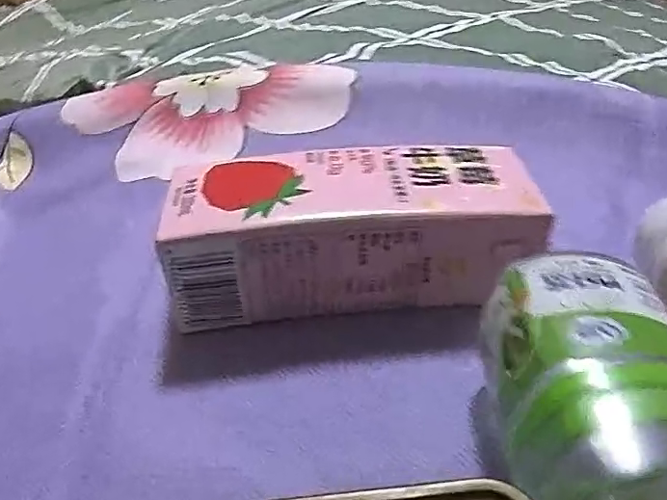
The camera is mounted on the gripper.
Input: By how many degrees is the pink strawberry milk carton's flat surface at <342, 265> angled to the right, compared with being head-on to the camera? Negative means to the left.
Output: 8
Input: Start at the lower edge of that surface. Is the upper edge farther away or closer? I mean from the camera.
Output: Closer
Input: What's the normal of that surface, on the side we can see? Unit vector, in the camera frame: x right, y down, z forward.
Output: x=0.10, y=0.52, z=-0.85
